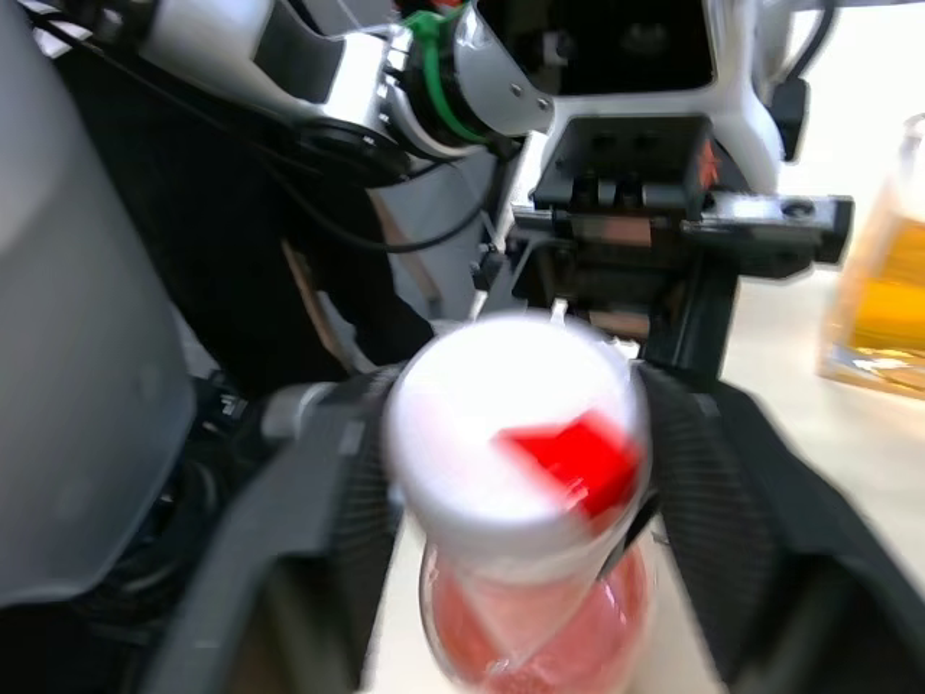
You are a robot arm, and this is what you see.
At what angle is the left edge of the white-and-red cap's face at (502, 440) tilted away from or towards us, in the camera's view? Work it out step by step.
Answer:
Normal (right, down, forward): x=-0.07, y=-0.56, z=-0.83
Result: 0°.
